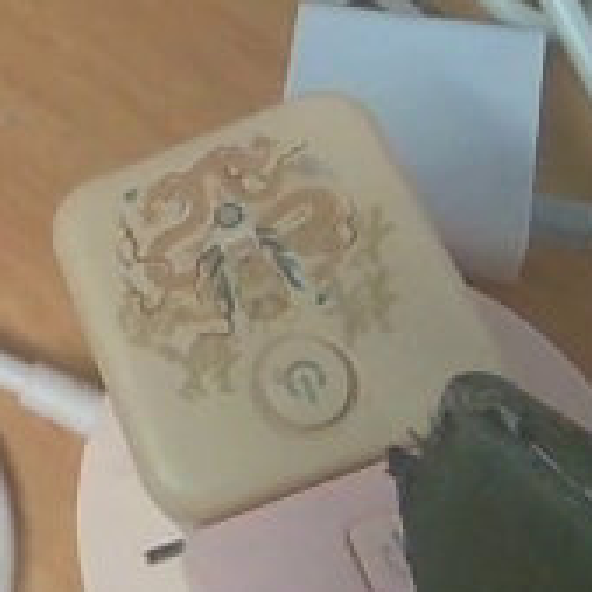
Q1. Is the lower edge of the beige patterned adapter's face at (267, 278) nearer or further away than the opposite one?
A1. Nearer.

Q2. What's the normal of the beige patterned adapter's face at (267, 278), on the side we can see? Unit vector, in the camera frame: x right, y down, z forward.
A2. [-0.03, -0.24, -0.97]

